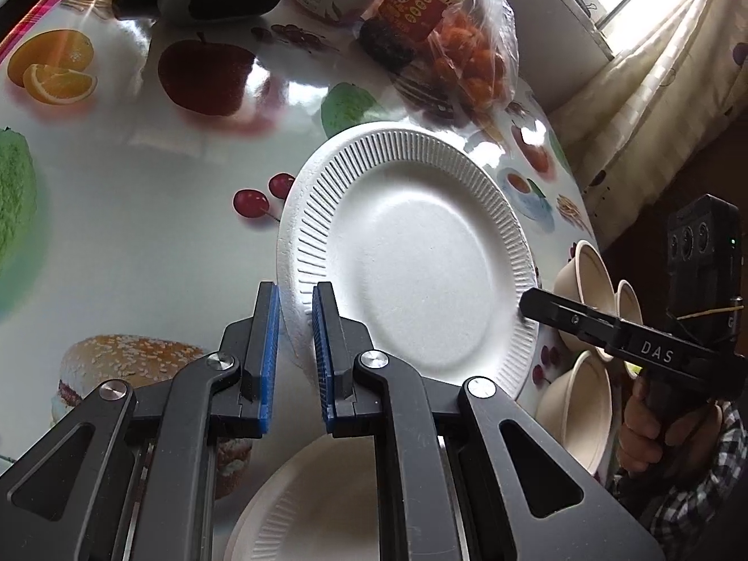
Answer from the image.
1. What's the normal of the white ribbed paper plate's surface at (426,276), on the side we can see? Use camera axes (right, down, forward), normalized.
x=0.53, y=-0.21, z=-0.83
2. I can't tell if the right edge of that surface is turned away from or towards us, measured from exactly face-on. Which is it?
Away.
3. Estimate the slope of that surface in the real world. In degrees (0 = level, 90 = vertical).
6°.
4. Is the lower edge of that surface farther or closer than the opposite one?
Closer.
